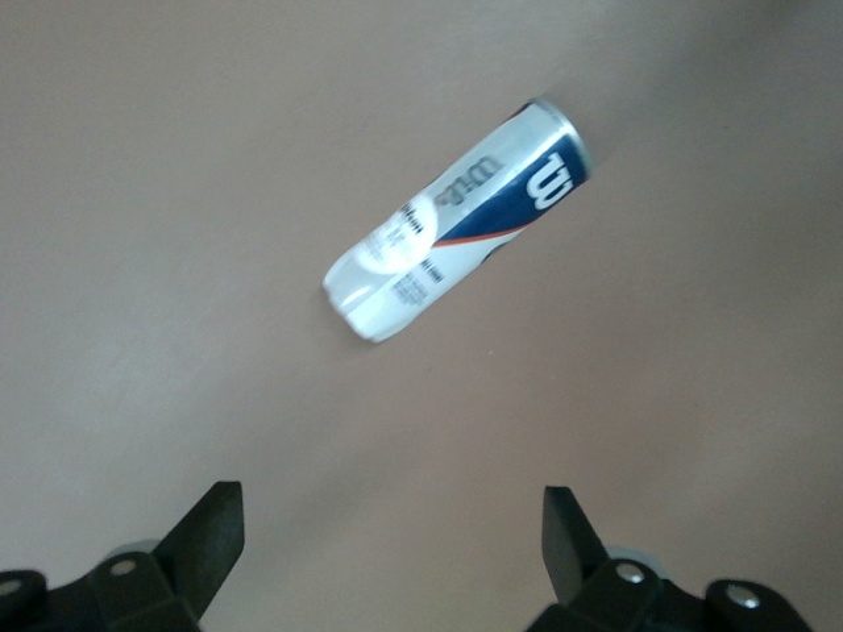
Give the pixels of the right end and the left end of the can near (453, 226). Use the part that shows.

(573, 126) and (343, 319)

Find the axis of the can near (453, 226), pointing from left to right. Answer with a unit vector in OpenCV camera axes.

x=0.77, y=-0.64, z=-0.10

